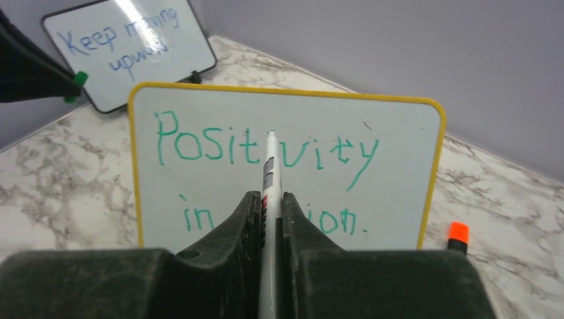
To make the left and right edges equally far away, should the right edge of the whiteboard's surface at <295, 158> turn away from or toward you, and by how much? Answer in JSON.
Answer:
{"turn": "away", "degrees": 4}
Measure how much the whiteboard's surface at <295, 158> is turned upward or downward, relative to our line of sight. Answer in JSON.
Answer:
{"direction": "down", "degrees": 13}
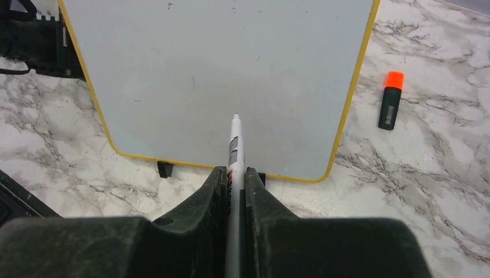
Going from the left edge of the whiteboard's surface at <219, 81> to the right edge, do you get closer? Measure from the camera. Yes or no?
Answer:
Yes
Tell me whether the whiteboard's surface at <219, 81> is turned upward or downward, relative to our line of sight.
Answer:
Down
